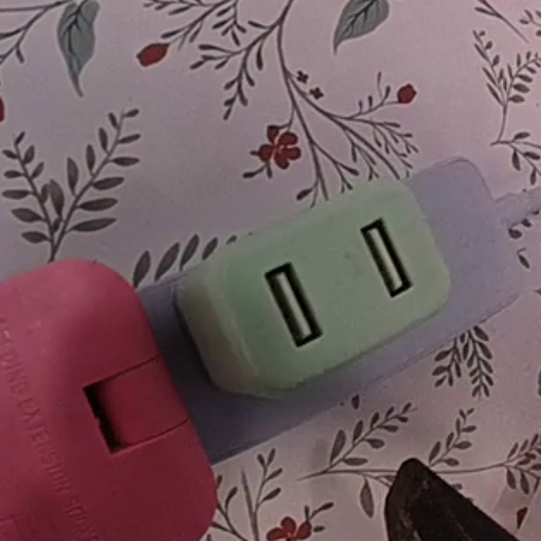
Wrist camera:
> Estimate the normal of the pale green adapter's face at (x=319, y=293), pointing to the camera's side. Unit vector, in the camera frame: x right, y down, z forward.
[0.26, -0.15, -0.95]
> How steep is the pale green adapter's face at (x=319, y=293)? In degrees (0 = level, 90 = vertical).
2 degrees
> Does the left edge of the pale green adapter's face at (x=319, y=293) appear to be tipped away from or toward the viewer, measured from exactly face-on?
Toward the viewer
